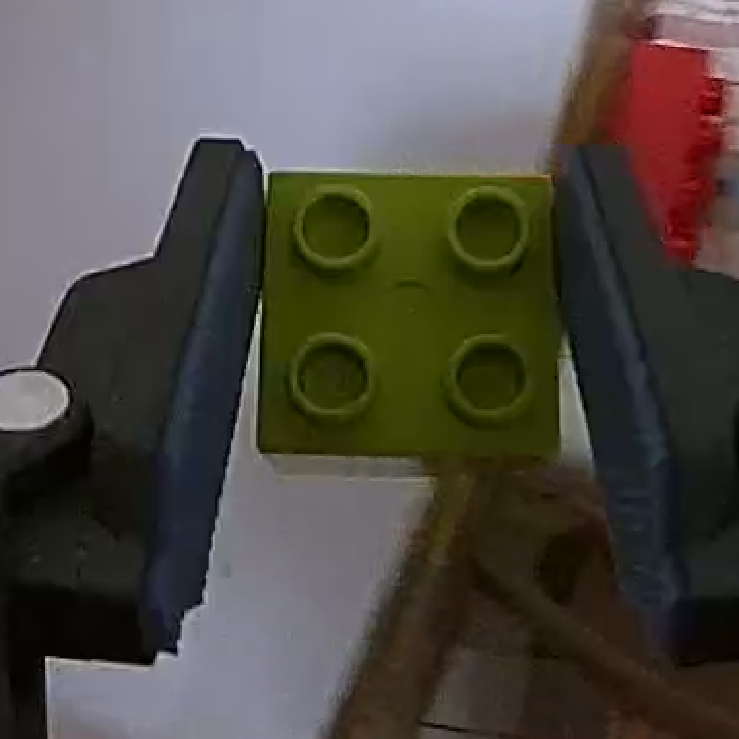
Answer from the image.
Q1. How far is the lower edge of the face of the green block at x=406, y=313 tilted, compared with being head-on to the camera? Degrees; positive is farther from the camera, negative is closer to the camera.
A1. -6

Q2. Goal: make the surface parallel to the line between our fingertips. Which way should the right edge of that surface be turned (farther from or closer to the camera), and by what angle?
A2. turn it farther from the camera by 3 degrees

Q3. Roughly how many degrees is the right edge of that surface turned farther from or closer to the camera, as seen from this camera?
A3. closer to the camera by 3 degrees

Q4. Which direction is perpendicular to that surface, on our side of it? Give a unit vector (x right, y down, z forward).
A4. [-0.08, -0.06, -0.99]

